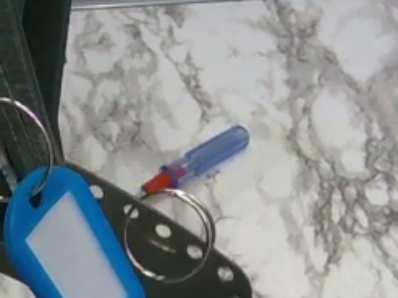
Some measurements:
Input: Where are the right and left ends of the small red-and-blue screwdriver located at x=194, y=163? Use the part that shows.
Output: x=248, y=132 and x=141, y=194
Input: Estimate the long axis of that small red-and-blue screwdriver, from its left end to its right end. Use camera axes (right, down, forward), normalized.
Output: x=0.73, y=-0.40, z=0.55
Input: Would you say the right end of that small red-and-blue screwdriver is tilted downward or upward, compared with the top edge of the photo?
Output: upward
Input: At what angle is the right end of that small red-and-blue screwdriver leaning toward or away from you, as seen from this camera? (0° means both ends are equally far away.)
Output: 33° away from me
